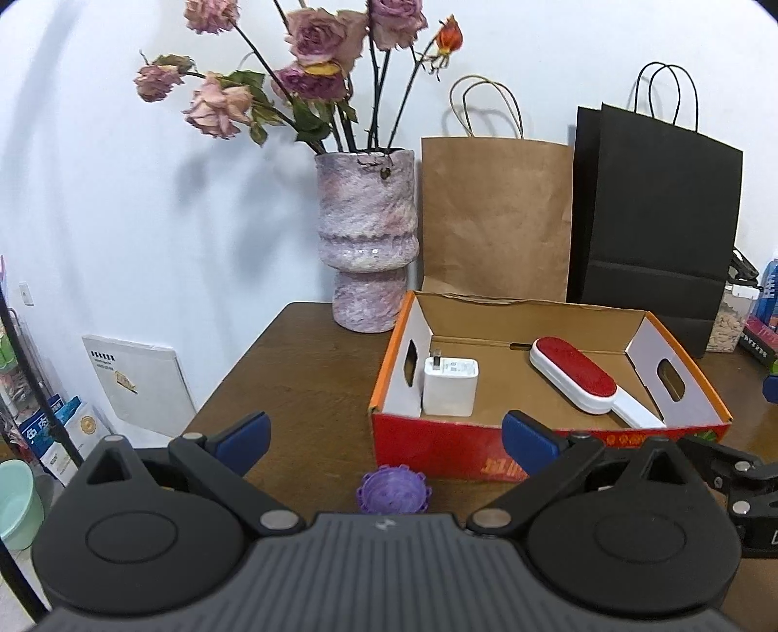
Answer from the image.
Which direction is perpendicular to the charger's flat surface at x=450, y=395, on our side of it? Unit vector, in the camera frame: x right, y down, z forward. (-0.13, 0.47, -0.87)
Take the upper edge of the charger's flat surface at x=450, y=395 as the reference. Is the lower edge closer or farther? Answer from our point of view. farther
